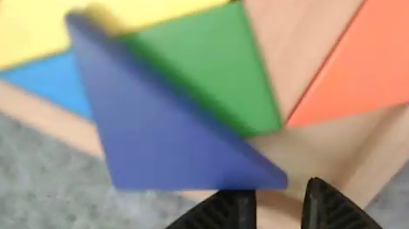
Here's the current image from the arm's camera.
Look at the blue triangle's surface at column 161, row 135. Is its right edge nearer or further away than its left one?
Nearer.
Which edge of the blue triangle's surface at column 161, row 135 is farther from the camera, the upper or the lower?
The lower edge.
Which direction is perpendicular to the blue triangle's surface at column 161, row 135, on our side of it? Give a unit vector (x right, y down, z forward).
[-0.17, 0.49, -0.85]
